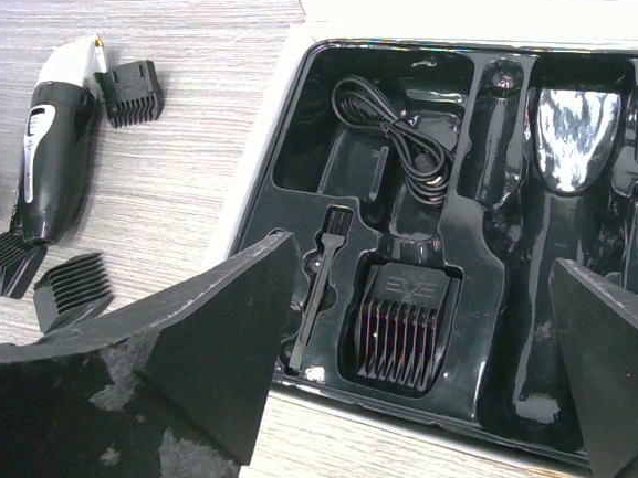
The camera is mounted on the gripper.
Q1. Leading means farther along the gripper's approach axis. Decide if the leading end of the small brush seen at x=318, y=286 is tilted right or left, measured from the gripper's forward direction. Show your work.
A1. Ends: upper x=342, y=207; lower x=293, y=371
Axis, lower to upper (right, down, forward): (0.28, -0.94, 0.21)
Fingers: (0.14, -0.80, 0.58)
Result: right

